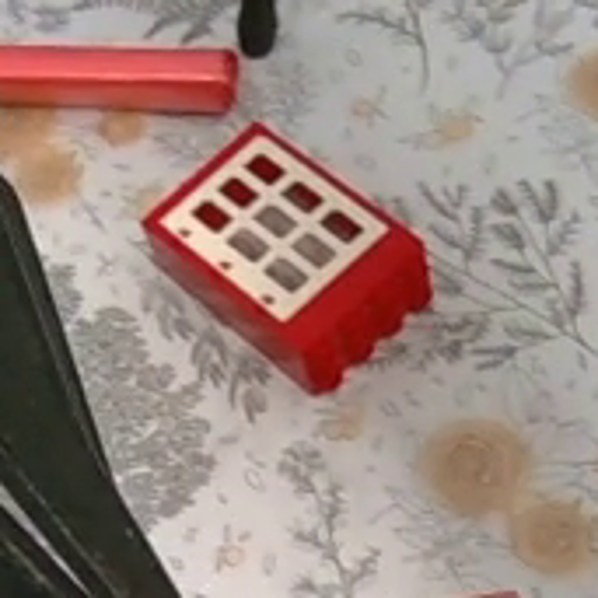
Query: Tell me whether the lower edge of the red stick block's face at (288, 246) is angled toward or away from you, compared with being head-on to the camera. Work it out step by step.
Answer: Normal (right, down, forward): (-0.18, -0.57, -0.80)
Result: toward me
